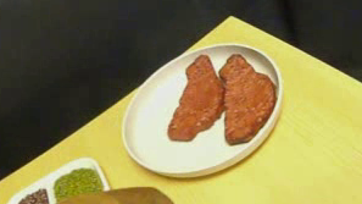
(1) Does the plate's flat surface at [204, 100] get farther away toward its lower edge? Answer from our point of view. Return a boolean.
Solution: False
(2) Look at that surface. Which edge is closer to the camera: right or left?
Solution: The right edge
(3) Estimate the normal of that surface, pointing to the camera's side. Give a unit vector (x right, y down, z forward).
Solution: [-0.52, -0.53, -0.67]
